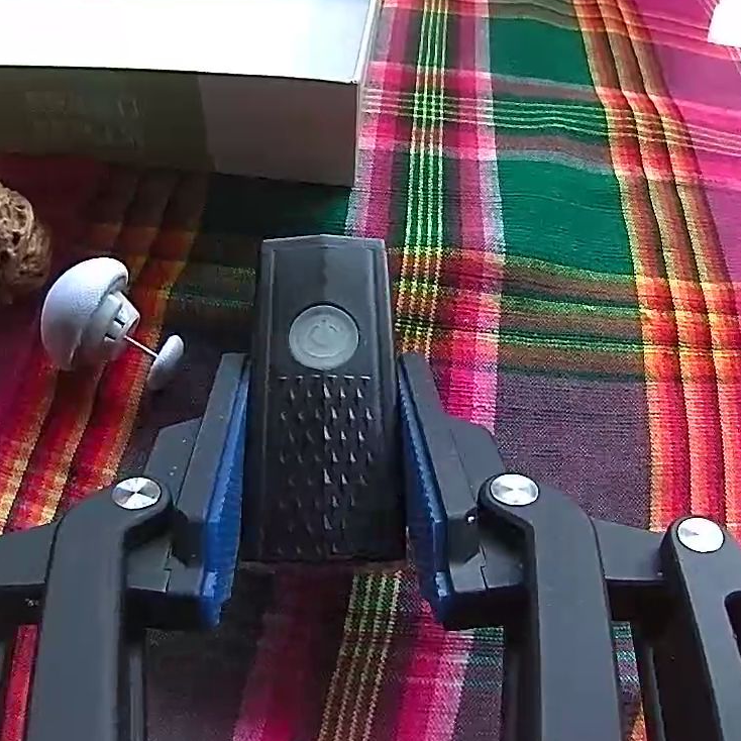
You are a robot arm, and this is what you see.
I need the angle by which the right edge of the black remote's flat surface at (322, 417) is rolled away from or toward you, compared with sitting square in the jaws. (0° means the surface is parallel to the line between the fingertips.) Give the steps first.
Normal (right, down, forward): x=0.06, y=-0.34, z=-0.94
Line between the fingertips: x=1.00, y=-0.01, z=0.09
Result: Toward by 1°

